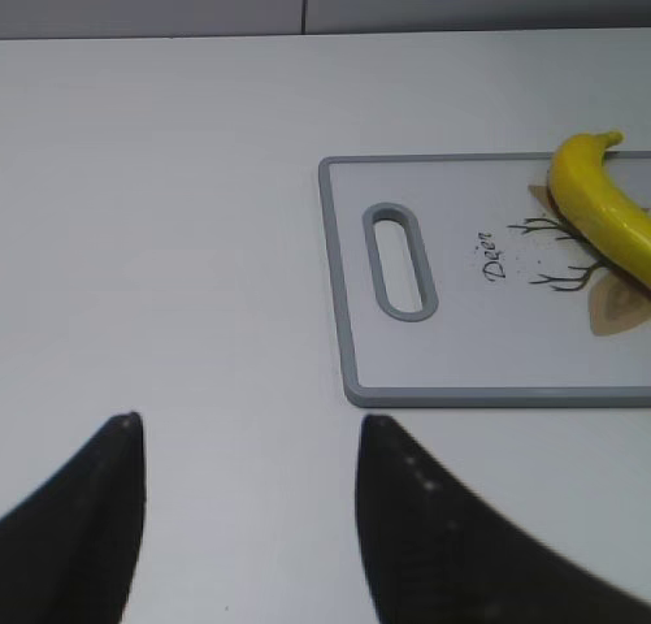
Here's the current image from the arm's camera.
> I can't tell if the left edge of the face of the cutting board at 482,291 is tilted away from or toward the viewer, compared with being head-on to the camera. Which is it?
toward the viewer
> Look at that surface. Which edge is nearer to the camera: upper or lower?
the lower edge
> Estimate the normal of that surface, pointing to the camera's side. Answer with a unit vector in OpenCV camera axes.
x=0.08, y=-0.61, z=-0.79
